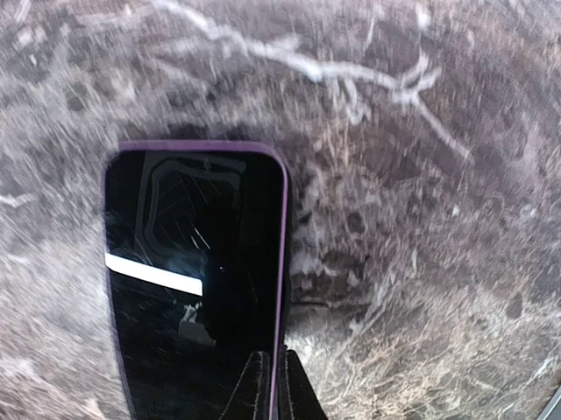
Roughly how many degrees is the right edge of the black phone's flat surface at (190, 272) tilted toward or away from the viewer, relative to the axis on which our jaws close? toward by 1°
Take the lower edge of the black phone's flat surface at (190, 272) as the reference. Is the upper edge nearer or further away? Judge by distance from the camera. nearer
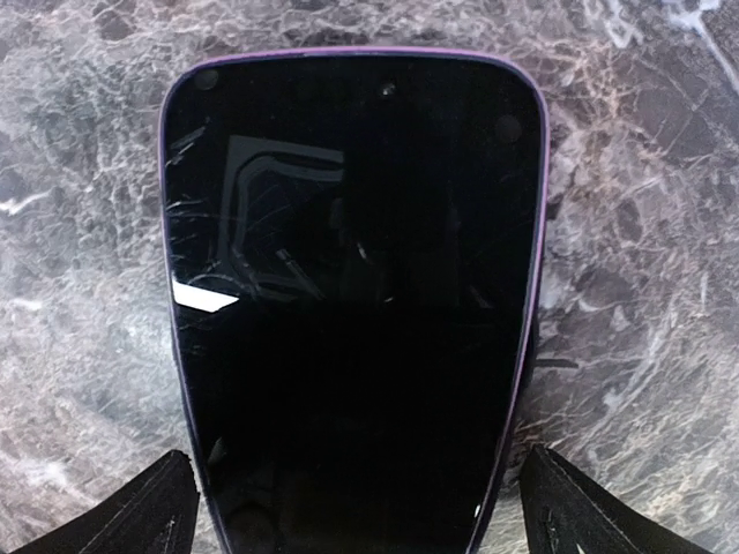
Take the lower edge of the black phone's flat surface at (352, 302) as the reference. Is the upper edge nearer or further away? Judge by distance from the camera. nearer
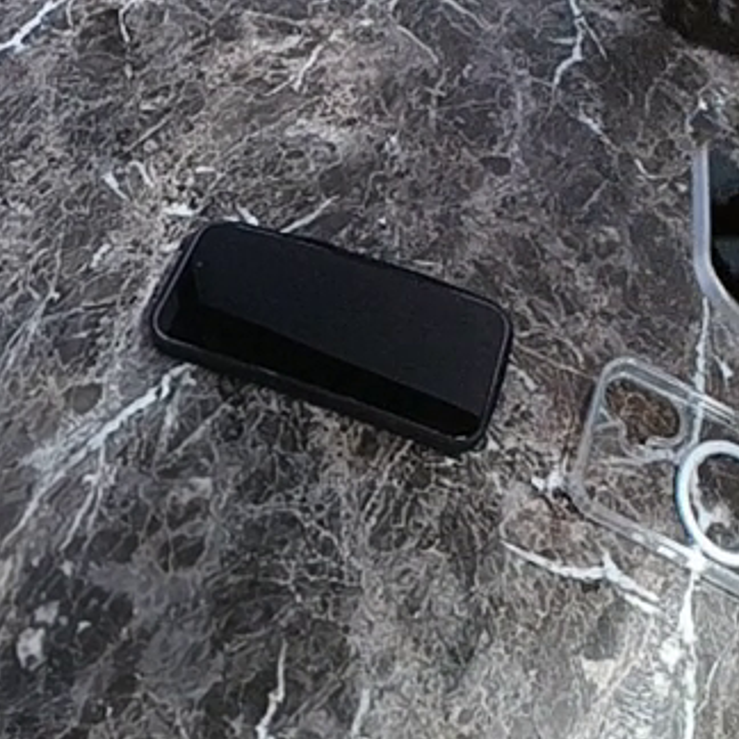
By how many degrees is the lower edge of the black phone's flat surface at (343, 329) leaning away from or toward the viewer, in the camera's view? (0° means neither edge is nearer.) toward by 33°
